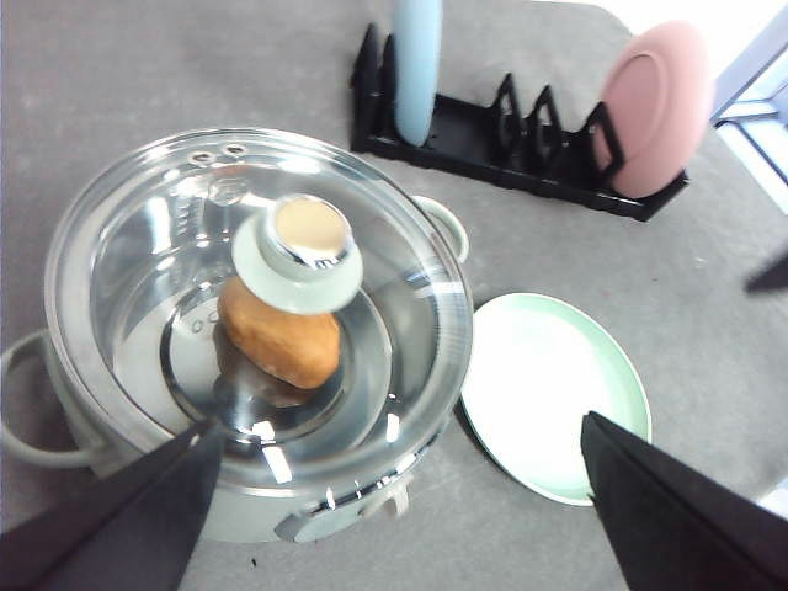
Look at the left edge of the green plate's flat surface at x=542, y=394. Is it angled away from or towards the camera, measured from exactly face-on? towards the camera
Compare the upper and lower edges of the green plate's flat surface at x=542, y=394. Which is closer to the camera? the lower edge
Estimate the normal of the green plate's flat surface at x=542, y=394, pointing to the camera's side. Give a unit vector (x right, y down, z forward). [0.34, -0.52, -0.78]
